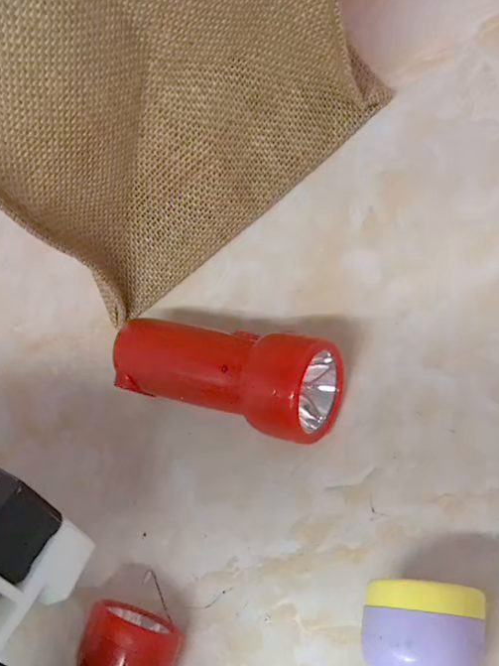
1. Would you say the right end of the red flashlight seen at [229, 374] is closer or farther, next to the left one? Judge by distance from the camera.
Closer
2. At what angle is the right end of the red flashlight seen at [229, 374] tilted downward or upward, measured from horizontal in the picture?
Down by 14 degrees
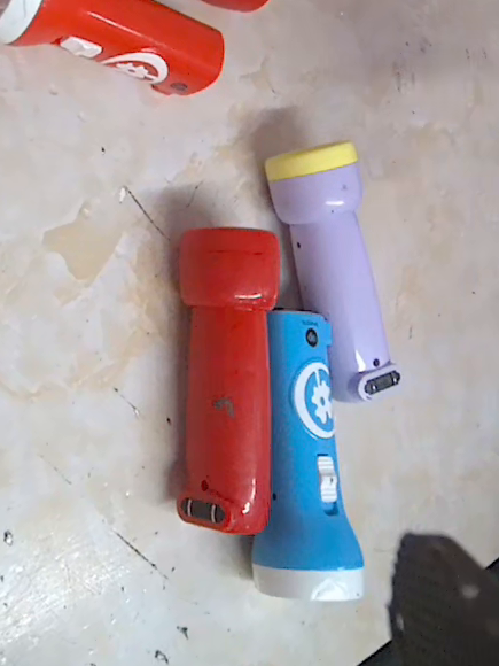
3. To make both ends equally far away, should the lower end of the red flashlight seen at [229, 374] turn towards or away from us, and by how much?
Turn it towards us by 3 degrees
